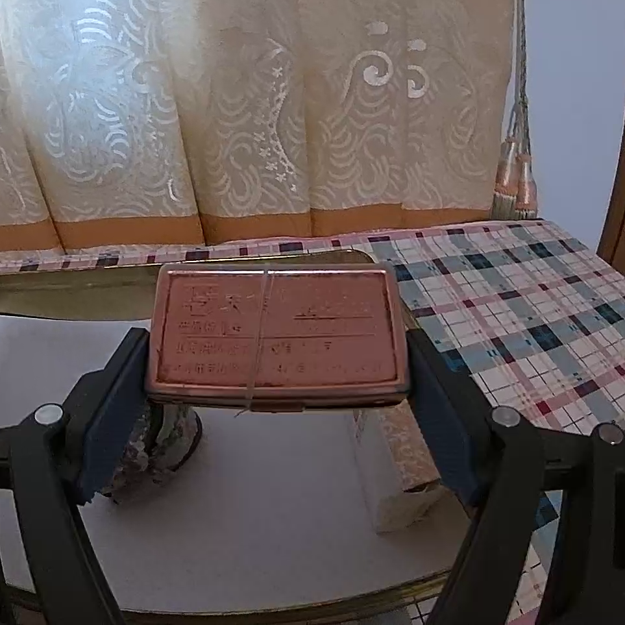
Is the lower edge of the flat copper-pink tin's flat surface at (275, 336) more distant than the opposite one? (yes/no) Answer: No.
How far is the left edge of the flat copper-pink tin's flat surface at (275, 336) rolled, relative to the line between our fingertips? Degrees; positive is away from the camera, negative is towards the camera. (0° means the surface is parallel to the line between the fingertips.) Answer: 4
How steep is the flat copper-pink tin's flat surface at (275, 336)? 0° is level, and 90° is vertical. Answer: 25°.
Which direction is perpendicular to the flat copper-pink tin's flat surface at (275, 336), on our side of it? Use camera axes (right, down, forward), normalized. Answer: (0.01, -0.46, -0.89)
